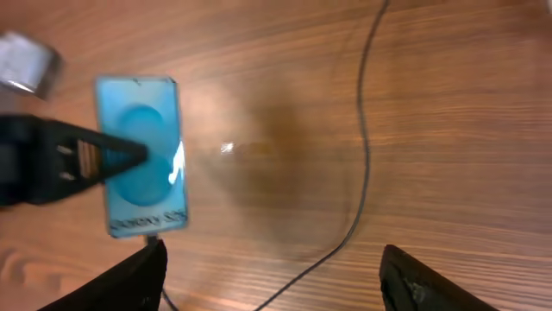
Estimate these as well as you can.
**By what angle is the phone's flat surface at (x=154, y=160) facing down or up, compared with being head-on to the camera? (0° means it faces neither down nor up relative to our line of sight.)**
0 deg.

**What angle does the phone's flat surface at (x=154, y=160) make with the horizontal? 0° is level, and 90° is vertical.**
41 deg.

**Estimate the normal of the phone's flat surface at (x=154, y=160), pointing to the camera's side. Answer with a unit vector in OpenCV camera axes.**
[0.32, -0.01, -0.95]

